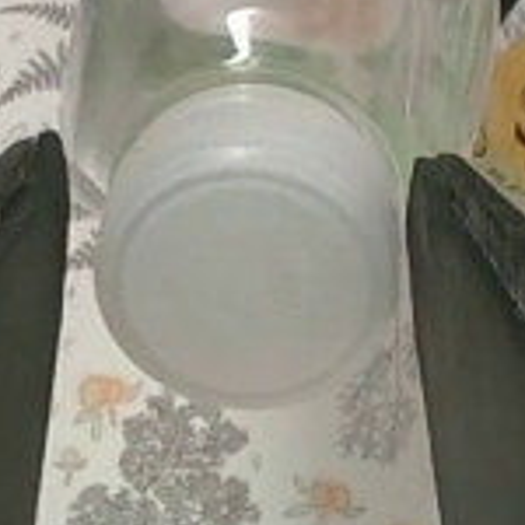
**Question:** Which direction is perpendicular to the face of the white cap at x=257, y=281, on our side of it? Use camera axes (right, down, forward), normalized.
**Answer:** [0.00, 0.49, -0.87]

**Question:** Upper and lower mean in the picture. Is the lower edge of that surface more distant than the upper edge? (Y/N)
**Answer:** Y

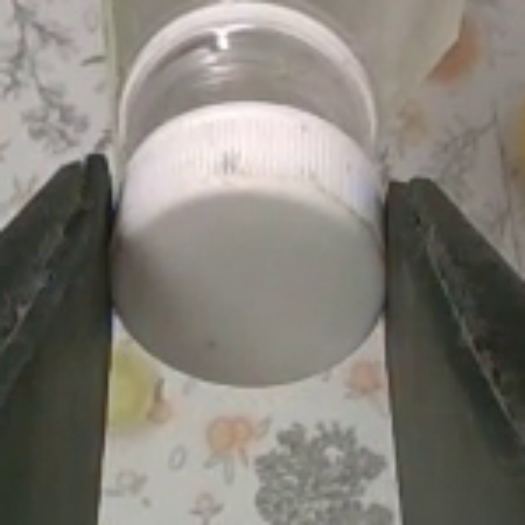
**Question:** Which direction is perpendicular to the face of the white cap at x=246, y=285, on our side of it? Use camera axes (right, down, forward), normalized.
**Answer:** [0.00, 0.67, -0.74]

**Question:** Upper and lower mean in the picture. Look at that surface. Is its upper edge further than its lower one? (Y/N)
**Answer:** N

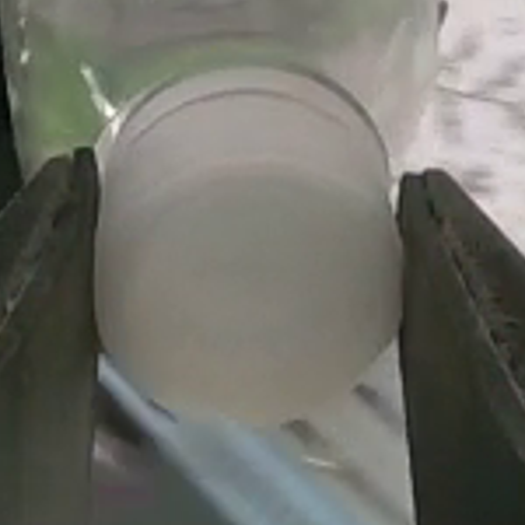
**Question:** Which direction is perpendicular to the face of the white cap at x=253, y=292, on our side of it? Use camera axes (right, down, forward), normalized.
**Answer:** [0.10, 0.36, -0.93]

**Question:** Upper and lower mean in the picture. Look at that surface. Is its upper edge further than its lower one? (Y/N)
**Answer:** N

